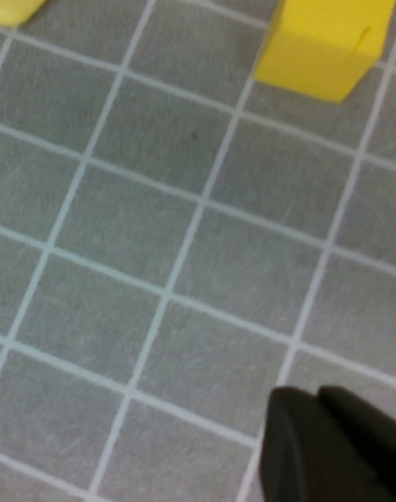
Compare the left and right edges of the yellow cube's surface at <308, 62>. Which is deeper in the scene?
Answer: The left edge
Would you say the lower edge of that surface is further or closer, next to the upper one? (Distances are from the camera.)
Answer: Further
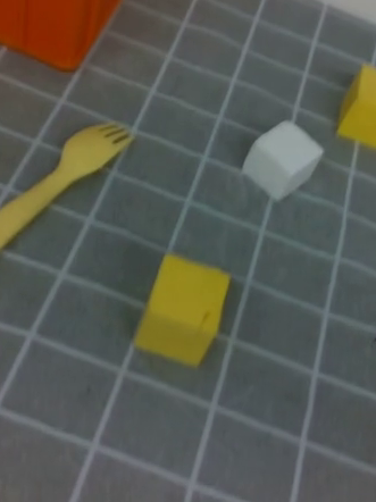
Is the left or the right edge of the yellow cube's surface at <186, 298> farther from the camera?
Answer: The right edge
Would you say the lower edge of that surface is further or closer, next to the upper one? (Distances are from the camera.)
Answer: Closer
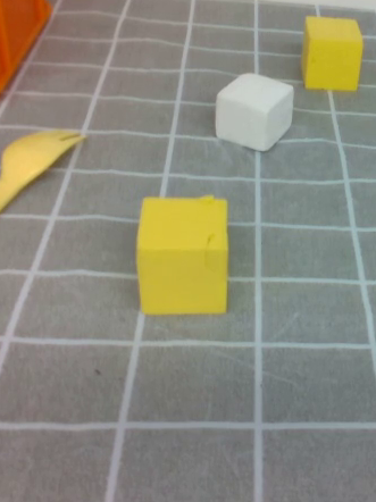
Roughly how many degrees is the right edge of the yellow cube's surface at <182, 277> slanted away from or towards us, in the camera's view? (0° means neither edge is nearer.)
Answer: 2 degrees towards us
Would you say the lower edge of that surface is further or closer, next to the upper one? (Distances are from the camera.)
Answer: Further
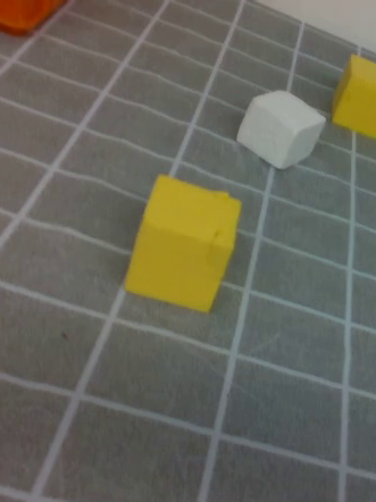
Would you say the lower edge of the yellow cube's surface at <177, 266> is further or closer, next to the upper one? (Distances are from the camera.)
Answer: Further
